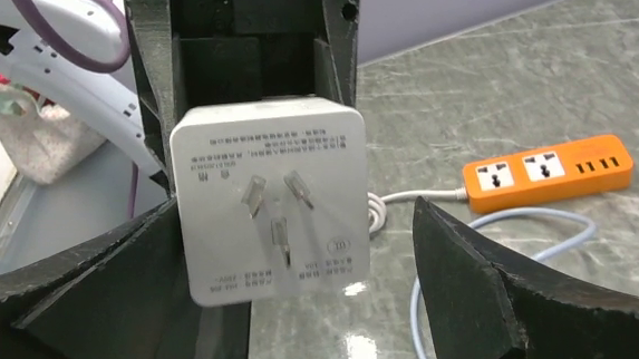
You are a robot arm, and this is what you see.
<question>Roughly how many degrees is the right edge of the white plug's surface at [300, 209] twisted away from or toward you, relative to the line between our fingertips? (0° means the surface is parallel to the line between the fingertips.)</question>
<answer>away from me by 10°</answer>
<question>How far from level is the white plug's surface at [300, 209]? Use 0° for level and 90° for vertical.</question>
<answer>58°</answer>
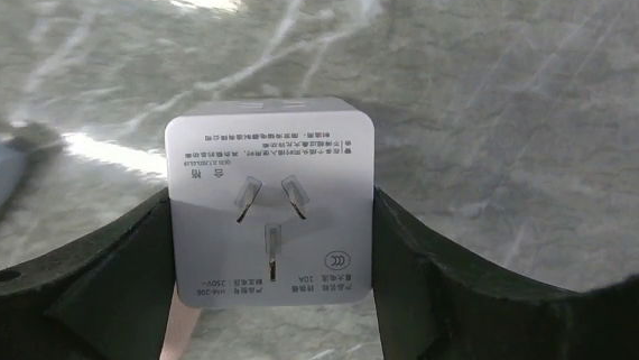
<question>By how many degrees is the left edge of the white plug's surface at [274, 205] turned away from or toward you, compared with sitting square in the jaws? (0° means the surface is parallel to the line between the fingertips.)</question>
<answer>toward me by 2°</answer>
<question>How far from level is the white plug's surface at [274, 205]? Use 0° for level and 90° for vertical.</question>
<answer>7°</answer>
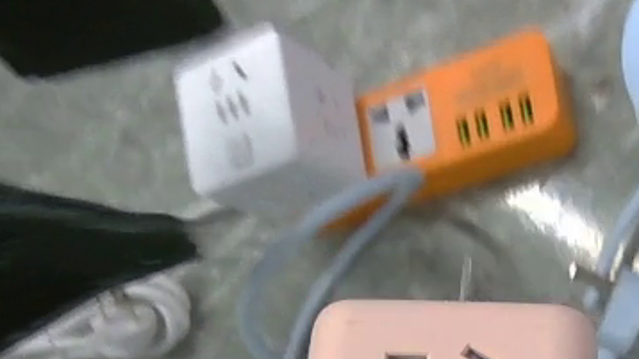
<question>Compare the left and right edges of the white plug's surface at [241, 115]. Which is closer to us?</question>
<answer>the right edge</answer>
